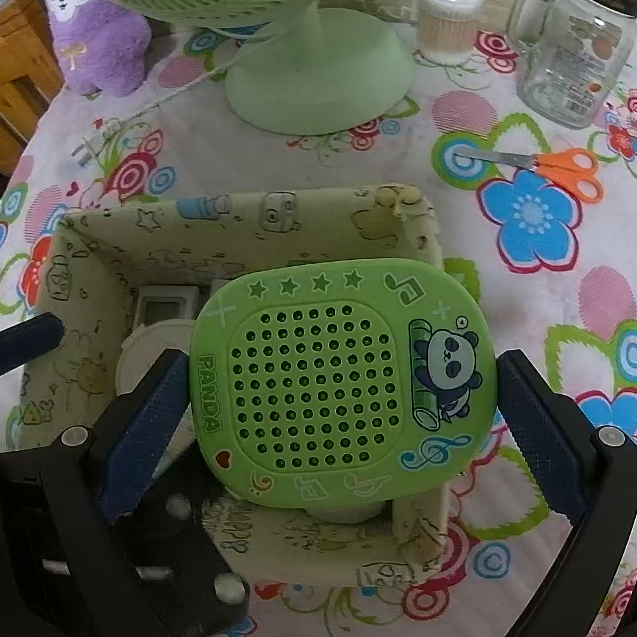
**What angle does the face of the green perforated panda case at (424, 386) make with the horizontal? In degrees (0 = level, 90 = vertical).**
9°.

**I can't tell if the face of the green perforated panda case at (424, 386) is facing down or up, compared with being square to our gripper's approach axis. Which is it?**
Up.

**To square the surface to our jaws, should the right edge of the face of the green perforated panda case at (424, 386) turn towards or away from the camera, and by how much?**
0°.

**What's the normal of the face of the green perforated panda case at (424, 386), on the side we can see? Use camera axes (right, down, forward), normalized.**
[-0.06, -0.12, -0.99]

